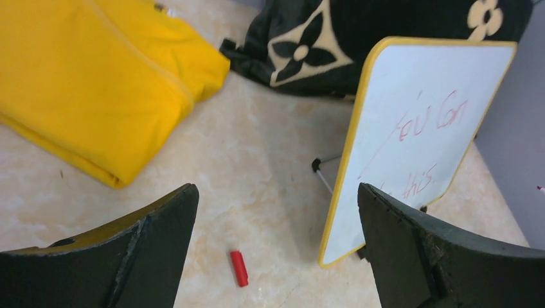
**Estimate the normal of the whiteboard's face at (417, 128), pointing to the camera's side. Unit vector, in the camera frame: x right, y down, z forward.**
(0.57, 0.44, -0.69)

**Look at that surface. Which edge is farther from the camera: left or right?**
Right

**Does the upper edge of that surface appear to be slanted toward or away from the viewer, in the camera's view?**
Toward

